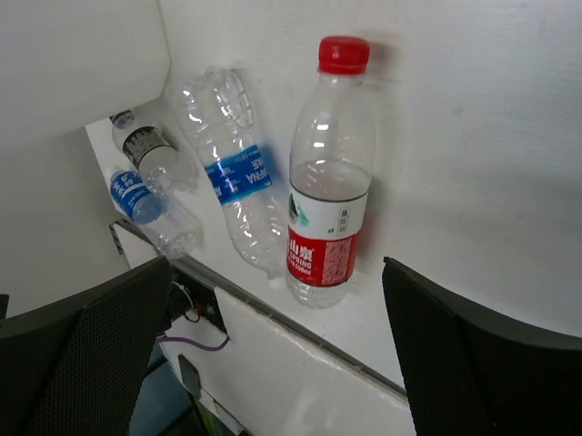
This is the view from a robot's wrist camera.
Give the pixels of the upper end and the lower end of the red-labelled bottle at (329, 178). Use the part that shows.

(345, 36) and (315, 307)

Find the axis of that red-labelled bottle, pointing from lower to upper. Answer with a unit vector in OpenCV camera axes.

(0.06, -0.91, -0.42)

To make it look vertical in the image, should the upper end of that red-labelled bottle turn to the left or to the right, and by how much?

turn it 6° left

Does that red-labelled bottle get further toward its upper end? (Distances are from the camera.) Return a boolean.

false

